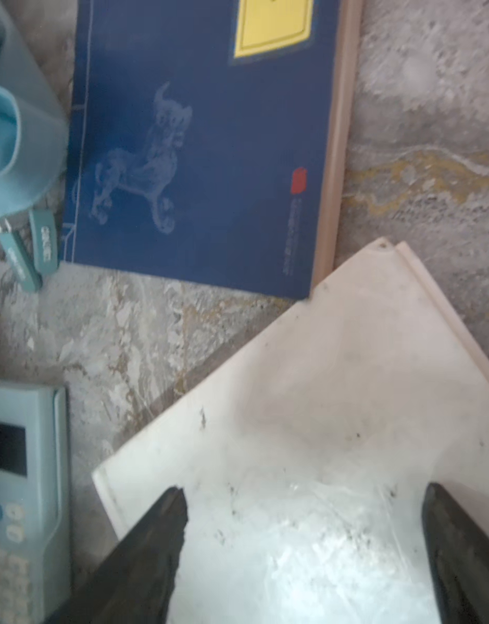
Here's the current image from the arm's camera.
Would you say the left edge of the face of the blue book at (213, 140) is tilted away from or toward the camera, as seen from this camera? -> away
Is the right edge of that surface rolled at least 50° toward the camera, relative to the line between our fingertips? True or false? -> false
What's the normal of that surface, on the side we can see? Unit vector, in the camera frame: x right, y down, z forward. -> [-0.58, 0.03, -0.82]
